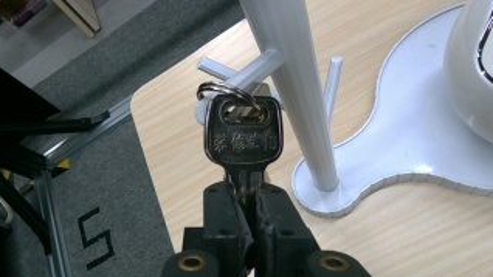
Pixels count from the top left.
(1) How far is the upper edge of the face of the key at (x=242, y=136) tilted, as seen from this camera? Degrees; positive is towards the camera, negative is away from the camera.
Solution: -5
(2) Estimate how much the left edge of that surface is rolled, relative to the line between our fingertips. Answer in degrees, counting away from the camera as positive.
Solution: -2
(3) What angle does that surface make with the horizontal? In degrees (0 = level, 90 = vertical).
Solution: 32 degrees
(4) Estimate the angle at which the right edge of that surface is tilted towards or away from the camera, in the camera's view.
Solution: 7 degrees away
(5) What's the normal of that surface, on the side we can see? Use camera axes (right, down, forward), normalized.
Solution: [0.13, -0.09, -0.99]
